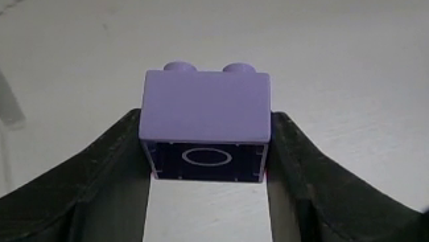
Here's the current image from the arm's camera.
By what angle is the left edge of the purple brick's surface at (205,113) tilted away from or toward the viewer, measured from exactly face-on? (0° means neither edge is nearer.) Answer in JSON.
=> {"direction": "away", "degrees": 3}
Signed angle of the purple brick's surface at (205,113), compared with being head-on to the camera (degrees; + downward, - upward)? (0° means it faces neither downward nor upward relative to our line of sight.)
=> -24
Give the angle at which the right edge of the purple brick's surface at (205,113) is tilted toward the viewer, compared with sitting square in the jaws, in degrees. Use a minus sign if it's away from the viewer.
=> 1
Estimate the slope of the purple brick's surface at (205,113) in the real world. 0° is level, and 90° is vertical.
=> 10 deg.
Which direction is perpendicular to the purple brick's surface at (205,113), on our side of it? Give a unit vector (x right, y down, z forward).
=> [-0.04, -0.39, -0.92]
